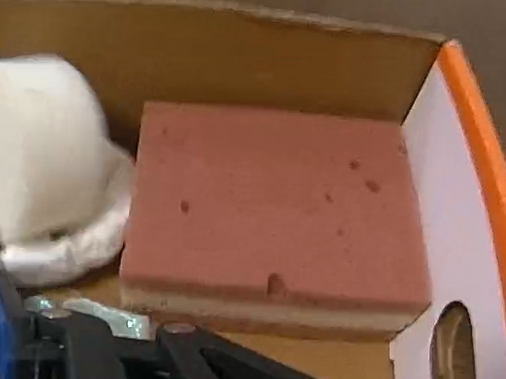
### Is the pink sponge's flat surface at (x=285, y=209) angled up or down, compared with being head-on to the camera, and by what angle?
34 degrees up

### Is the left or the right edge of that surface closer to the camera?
the left edge

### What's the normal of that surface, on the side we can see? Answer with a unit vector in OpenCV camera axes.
[0.17, -0.57, -0.81]

